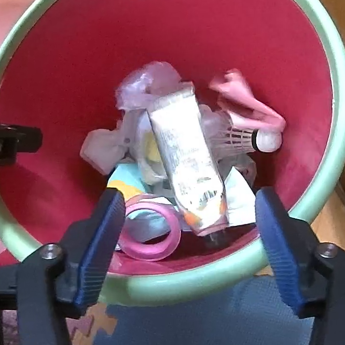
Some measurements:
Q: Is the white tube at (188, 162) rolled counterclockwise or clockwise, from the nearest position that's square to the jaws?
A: Counterclockwise.
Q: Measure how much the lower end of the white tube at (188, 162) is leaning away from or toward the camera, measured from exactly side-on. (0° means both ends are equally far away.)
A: 17° toward.
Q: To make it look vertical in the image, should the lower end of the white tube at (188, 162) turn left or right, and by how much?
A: Turn it 17° left.
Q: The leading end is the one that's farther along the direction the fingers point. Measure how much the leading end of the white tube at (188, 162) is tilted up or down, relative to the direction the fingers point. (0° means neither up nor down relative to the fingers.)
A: 50° up.
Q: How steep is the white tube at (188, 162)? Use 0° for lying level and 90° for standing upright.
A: 1°.
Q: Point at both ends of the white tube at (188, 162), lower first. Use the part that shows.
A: (210, 234) and (167, 90)
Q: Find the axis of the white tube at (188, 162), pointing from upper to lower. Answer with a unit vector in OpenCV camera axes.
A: [0.26, 0.93, -0.26]
